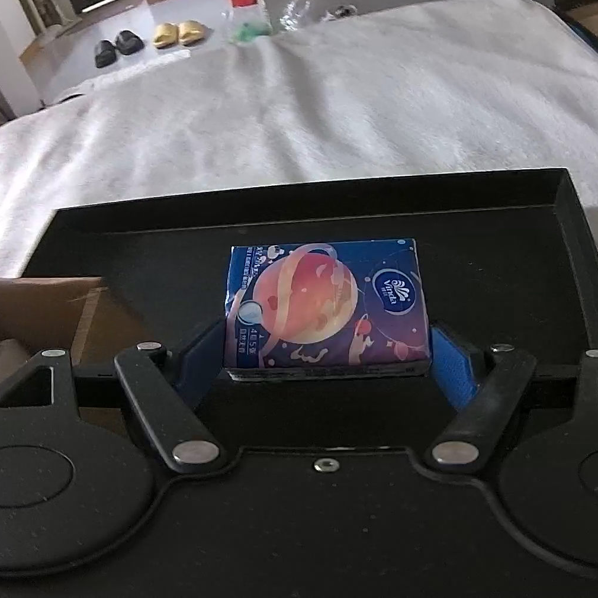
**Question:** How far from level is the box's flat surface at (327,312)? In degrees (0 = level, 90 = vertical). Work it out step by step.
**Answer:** Normal (right, down, forward): [-0.10, -0.38, -0.92]
Up: [-0.24, -0.54, -0.81]
Result: 14°.

